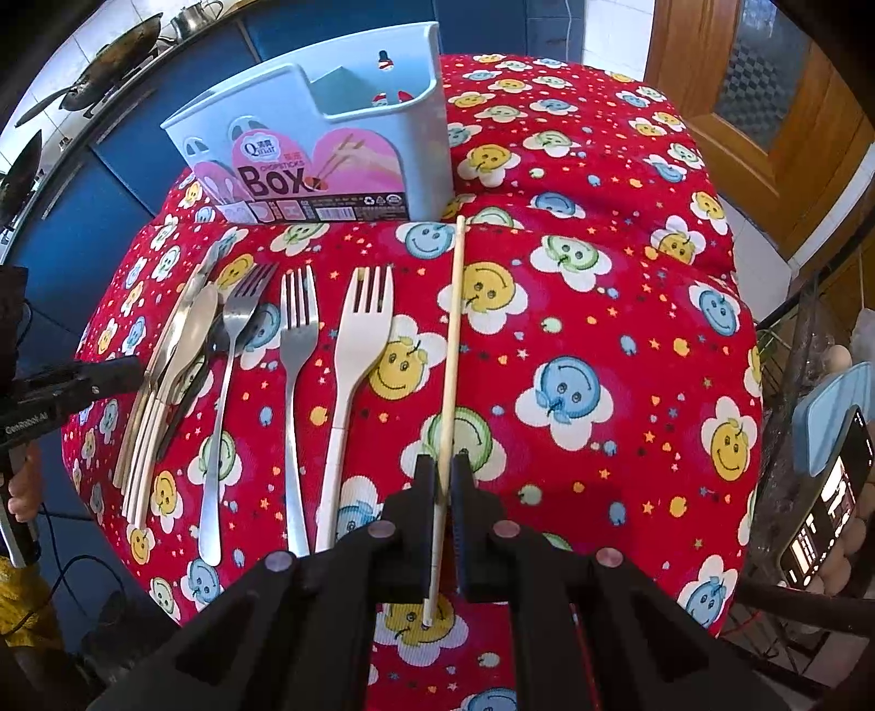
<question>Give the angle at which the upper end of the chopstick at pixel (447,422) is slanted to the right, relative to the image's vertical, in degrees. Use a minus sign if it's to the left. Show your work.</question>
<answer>Ends: upper (461,215); lower (431,626)
Result: 4</answer>
